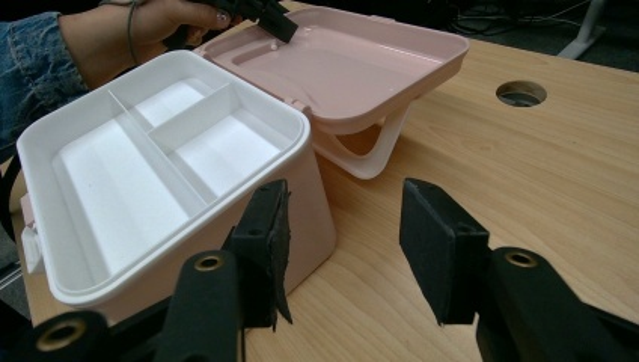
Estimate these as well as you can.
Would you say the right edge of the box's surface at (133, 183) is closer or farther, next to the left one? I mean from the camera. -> closer
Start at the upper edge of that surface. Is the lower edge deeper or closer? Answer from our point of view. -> closer
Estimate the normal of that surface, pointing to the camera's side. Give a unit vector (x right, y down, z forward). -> x=-0.22, y=-0.64, z=-0.74
